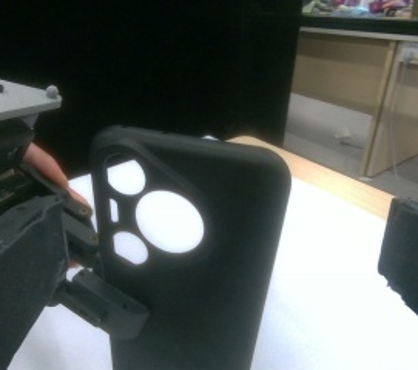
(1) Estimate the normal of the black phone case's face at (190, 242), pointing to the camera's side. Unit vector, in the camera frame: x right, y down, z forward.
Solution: x=-0.25, y=0.43, z=-0.87
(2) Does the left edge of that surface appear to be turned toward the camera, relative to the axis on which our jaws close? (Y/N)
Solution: N
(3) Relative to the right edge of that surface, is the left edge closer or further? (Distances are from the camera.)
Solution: Further.
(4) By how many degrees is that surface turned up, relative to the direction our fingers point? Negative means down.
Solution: -9
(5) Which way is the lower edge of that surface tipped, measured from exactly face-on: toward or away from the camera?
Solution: Away.
